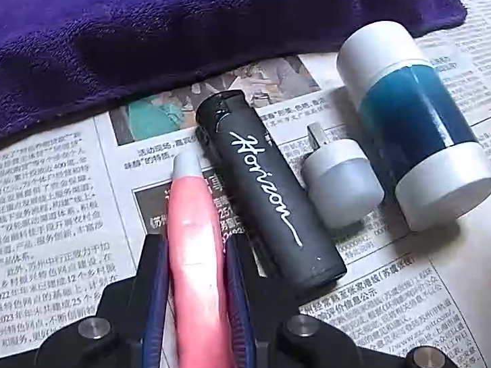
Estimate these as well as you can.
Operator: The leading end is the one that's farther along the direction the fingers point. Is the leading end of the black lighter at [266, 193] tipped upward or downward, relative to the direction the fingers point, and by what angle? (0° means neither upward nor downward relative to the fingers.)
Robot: up by 38 deg
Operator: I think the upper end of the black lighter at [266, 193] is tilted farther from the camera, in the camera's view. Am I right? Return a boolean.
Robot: true
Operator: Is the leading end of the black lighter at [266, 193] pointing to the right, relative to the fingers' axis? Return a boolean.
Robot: false
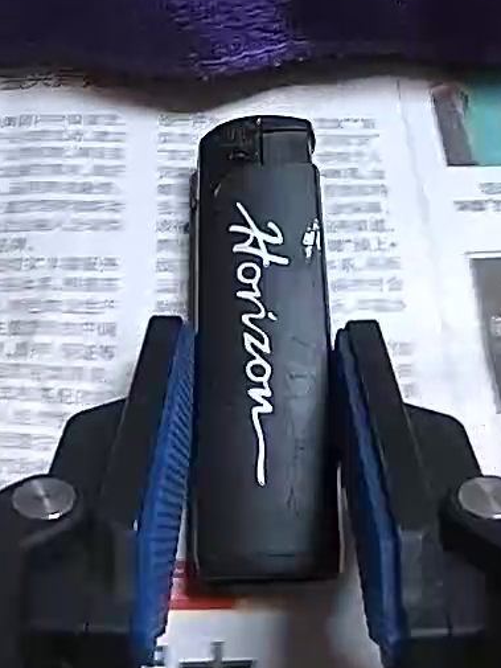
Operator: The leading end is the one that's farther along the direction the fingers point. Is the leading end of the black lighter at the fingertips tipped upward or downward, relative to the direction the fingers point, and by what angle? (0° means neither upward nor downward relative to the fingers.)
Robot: up by 44 deg
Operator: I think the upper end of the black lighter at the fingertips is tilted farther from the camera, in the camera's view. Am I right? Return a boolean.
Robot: true
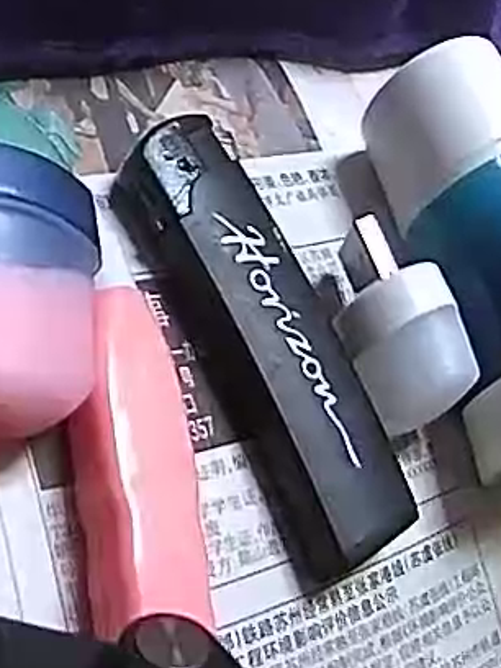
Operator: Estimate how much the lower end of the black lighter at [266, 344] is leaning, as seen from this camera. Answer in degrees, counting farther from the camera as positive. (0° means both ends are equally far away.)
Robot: -7
